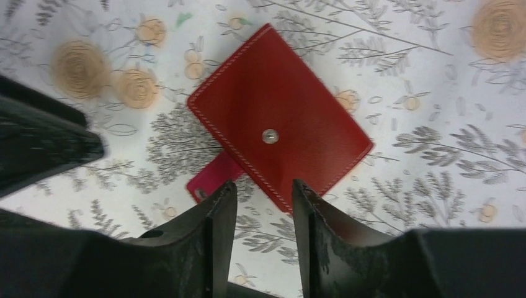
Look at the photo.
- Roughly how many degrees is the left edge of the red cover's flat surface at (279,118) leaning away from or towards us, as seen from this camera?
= 5° towards
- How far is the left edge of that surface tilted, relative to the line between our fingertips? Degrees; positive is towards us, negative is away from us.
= 2
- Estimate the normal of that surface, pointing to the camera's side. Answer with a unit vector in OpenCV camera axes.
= [0.02, 0.07, -1.00]
